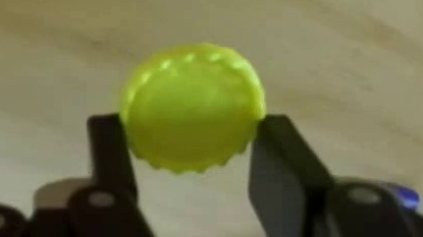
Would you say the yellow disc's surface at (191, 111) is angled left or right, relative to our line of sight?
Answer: right
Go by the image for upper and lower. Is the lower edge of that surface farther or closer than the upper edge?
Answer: farther
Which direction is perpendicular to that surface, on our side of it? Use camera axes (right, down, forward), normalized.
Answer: [0.24, 0.47, -0.85]
